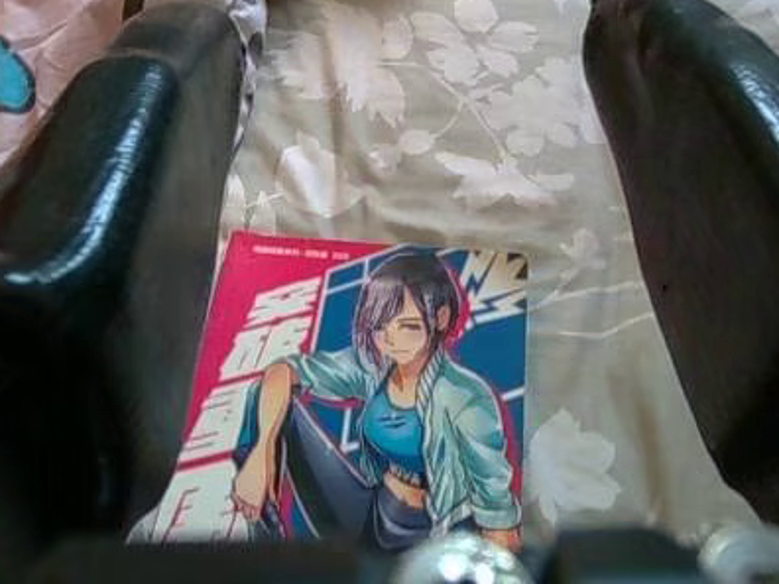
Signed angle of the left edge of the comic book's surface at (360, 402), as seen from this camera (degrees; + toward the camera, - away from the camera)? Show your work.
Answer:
Normal (right, down, forward): [-0.04, -0.39, -0.92]
Result: -4
